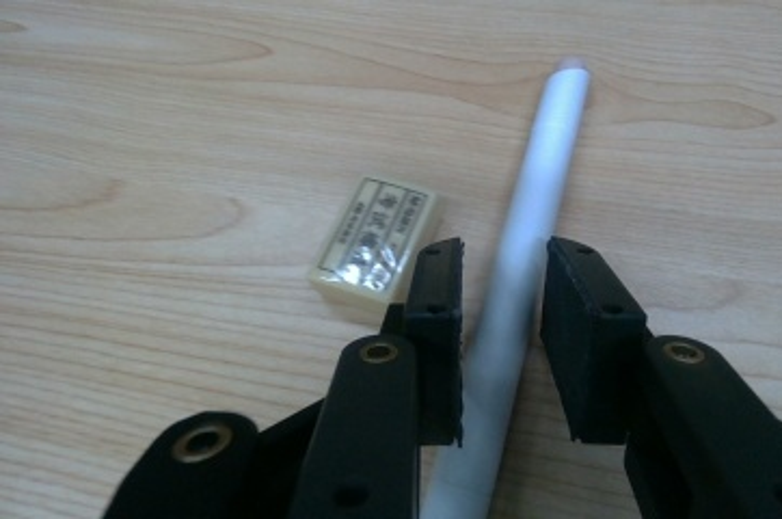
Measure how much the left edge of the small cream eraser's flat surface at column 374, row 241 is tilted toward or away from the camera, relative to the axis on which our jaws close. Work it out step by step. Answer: Normal (right, down, forward): x=-0.15, y=-0.41, z=-0.90
Line between the fingertips: x=0.99, y=0.01, z=-0.13
Result: away from the camera by 2 degrees
